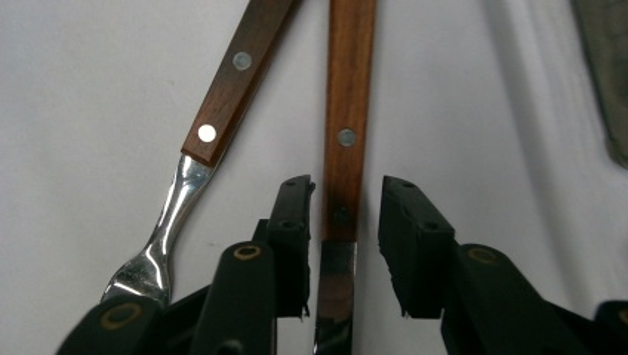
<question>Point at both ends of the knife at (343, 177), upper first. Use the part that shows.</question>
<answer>(354, 0) and (332, 354)</answer>
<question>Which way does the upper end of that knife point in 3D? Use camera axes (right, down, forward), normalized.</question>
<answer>x=0.05, y=-0.99, z=-0.12</answer>
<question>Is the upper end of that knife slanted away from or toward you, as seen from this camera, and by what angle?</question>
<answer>toward by 9°</answer>
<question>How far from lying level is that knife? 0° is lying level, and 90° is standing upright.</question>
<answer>1°</answer>
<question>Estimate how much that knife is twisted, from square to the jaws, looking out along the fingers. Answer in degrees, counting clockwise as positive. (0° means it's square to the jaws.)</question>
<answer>3</answer>
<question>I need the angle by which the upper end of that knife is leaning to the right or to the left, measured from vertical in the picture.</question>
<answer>right by 3°</answer>
